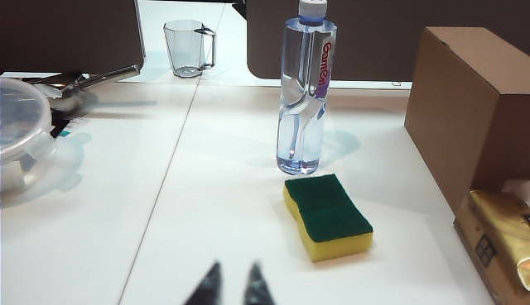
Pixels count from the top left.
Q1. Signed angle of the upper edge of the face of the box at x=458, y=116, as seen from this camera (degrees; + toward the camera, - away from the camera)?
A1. -2

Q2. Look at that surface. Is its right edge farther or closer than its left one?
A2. Closer

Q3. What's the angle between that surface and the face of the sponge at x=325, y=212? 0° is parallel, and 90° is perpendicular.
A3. 88 deg

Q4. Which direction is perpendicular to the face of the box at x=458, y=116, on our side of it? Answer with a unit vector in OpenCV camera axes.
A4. x=-1.00, y=-0.01, z=0.04

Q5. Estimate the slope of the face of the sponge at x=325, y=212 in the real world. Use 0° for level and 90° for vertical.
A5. 0 deg

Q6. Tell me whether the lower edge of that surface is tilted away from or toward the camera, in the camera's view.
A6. Toward the camera

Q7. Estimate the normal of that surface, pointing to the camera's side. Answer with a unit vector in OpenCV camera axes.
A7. x=0.03, y=-0.83, z=-0.56

